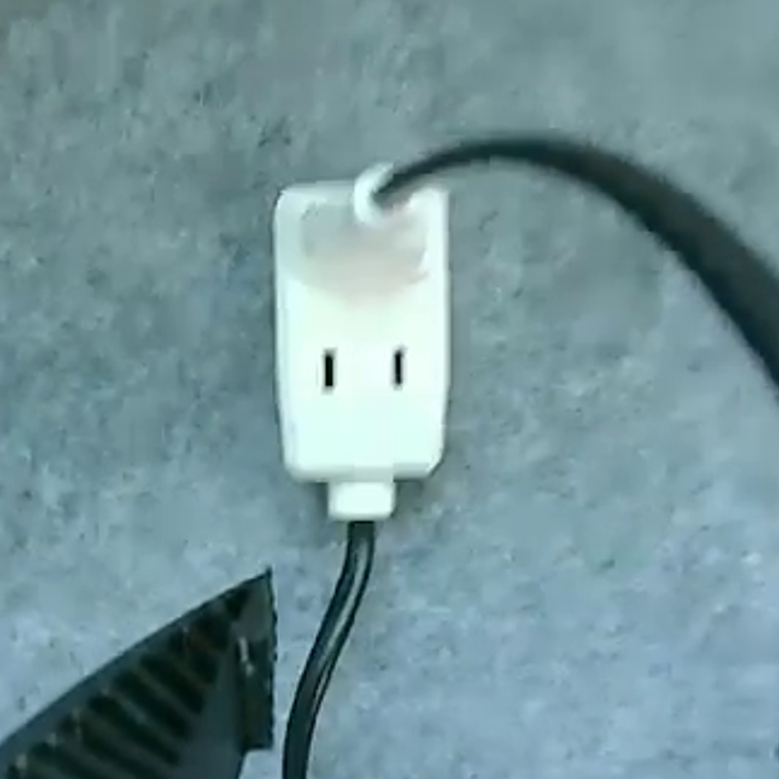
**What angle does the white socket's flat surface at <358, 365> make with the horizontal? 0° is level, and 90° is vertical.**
13°.

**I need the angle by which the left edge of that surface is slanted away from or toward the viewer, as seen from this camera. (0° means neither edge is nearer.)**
2° away.

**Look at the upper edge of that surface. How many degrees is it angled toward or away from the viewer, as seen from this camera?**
10° toward.

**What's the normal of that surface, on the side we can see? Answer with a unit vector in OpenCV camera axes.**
[-0.01, 0.19, -0.98]

